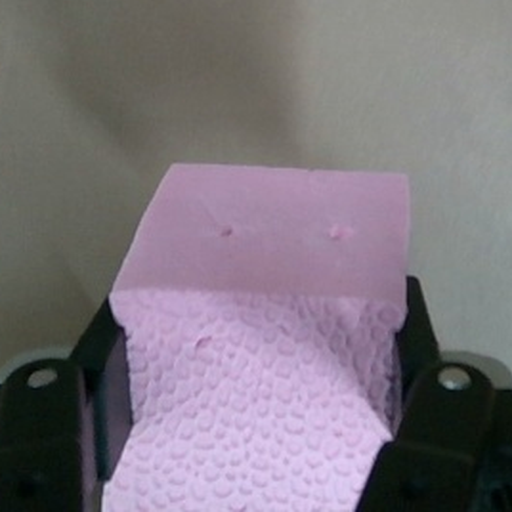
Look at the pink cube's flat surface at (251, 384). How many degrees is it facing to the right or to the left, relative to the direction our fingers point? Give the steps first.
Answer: Normal (right, down, forward): x=-0.06, y=0.52, z=-0.85
Fingers: x=0.08, y=-0.34, z=0.94
Result: 0°.
